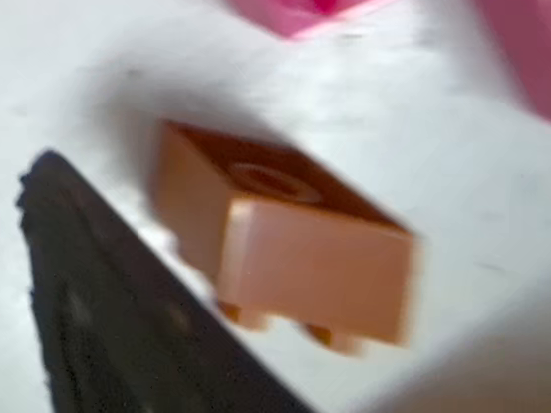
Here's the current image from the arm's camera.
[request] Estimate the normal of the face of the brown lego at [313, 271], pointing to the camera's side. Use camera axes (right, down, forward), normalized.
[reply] (0.41, 0.41, -0.81)
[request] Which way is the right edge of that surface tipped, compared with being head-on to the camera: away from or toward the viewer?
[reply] away from the viewer
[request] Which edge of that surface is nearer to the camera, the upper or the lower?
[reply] the upper edge
